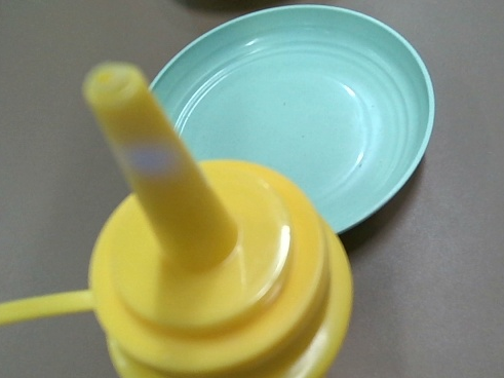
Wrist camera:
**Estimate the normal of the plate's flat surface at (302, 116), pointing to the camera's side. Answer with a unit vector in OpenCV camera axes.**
(-0.27, -0.52, -0.81)

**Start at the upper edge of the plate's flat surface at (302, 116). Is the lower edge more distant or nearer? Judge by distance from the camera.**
nearer

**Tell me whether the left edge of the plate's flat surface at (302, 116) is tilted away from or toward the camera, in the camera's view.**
away

